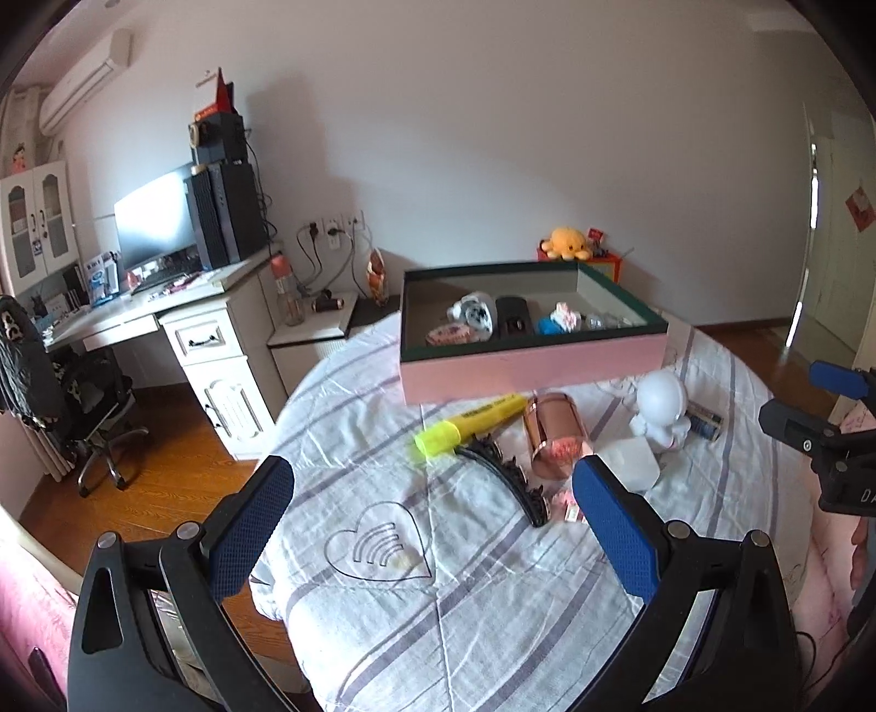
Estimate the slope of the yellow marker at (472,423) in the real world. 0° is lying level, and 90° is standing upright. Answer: 1°
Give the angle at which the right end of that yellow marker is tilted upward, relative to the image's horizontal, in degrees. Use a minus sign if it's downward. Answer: 25
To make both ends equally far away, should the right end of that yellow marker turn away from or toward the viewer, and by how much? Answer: Turn it 25° toward the viewer
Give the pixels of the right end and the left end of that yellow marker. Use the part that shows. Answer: (526,397) and (417,448)
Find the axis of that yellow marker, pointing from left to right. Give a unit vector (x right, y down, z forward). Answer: x=0.87, y=-0.30, z=0.39
